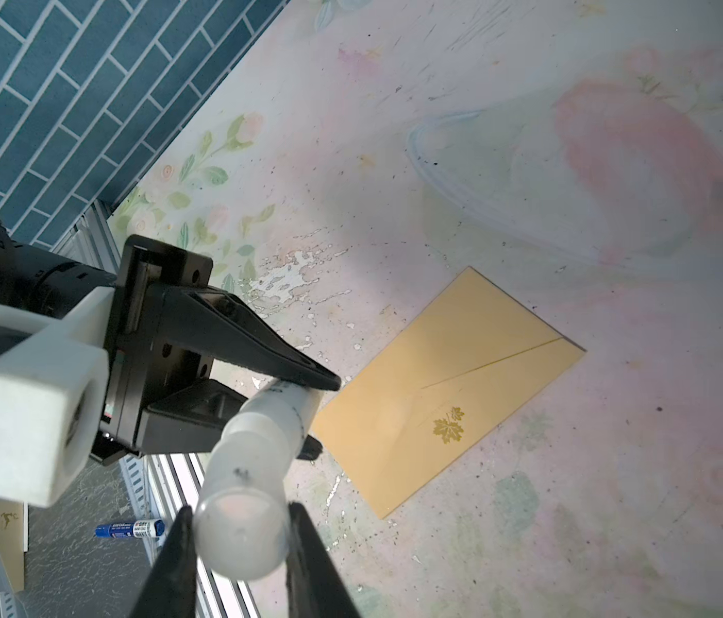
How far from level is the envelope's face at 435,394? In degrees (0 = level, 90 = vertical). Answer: 1 deg
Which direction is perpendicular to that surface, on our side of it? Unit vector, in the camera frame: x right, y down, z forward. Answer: [-0.21, -0.22, -0.95]
